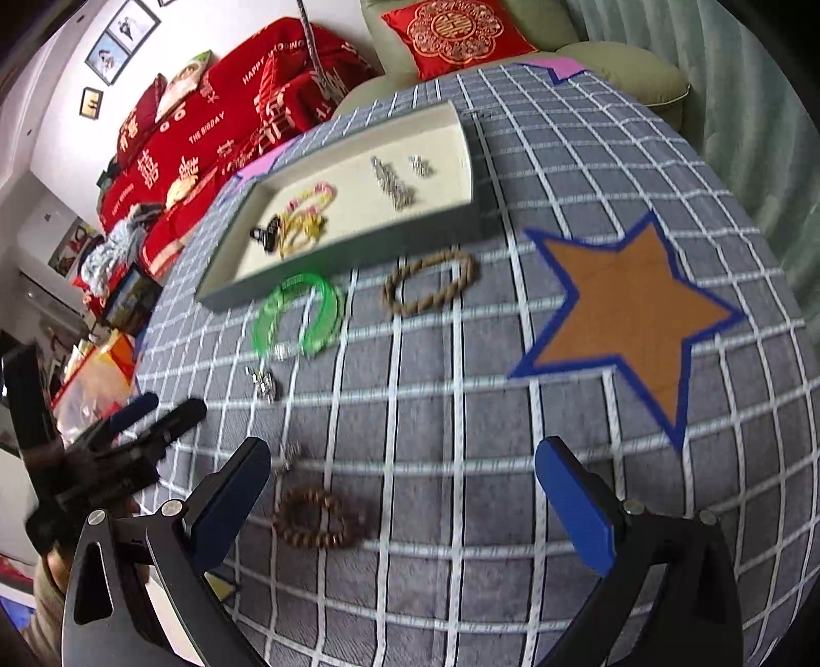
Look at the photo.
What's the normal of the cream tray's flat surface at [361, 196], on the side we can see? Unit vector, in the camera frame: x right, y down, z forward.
[-0.36, -0.46, -0.81]
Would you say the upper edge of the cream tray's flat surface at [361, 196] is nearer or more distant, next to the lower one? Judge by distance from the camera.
More distant
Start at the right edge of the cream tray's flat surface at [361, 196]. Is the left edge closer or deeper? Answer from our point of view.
Deeper
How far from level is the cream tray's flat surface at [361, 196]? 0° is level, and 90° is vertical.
0°
